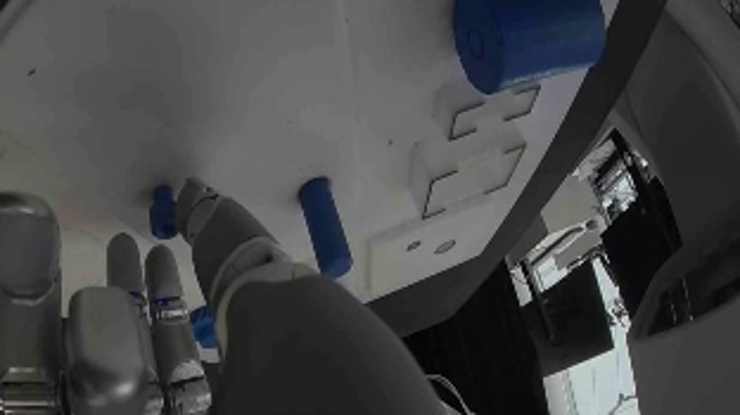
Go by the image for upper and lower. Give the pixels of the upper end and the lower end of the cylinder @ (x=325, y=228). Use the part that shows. (x=308, y=181) and (x=341, y=275)
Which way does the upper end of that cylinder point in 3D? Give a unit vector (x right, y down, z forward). x=-0.41, y=-0.84, z=0.35
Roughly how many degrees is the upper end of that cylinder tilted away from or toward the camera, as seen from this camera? Away by 21 degrees
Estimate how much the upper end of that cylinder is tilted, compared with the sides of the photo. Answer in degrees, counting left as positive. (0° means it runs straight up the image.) 19
